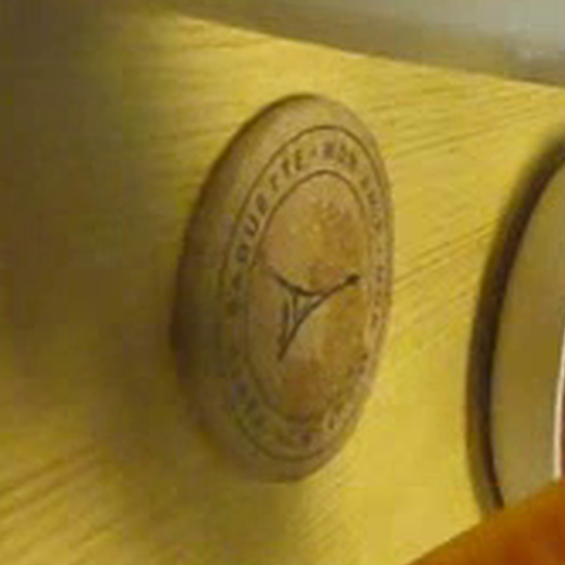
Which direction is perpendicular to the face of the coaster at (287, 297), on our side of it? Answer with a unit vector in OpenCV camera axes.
x=0.87, y=0.17, z=-0.46

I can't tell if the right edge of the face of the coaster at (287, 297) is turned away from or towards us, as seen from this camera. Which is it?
away from us

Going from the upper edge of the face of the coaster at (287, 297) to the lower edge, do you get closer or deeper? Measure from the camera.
deeper

